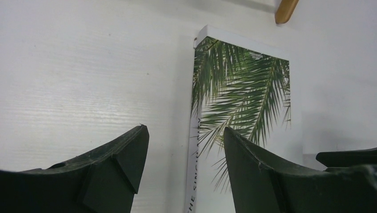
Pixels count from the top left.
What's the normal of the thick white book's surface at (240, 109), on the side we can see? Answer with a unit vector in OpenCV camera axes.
x=0.35, y=-0.15, z=-0.92
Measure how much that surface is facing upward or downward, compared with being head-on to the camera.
up by 10°
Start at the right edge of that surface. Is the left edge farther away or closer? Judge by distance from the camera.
closer
